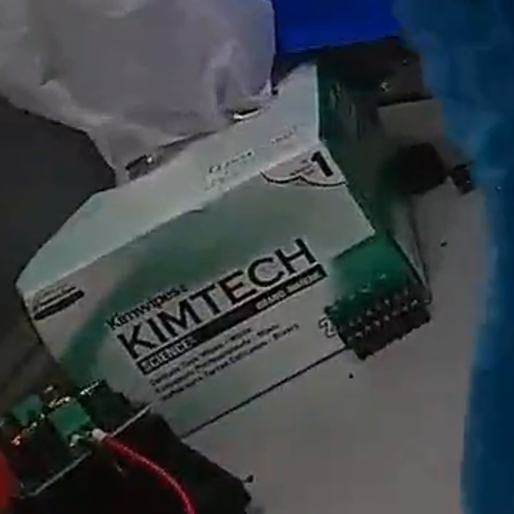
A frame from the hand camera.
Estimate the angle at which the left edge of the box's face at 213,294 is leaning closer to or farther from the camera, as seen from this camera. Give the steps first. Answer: Normal (right, down, forward): [0.00, 0.44, -0.90]
Result: 1° farther
